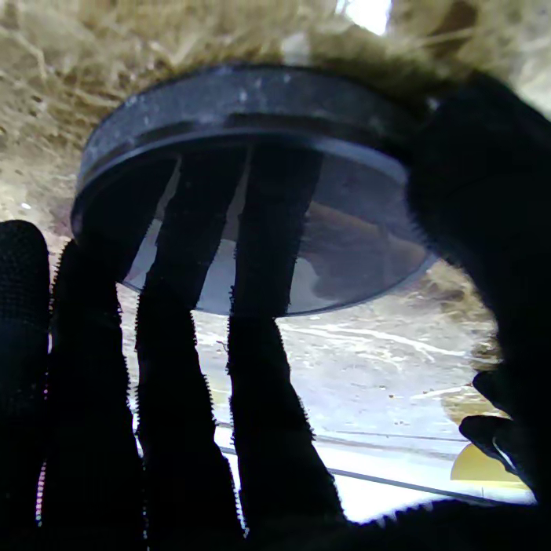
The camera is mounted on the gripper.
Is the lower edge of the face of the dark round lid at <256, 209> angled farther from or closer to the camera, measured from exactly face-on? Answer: Farther.
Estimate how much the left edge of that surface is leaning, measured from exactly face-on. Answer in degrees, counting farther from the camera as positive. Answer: 3
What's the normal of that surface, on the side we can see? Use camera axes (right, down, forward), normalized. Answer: [-0.02, 0.89, -0.46]
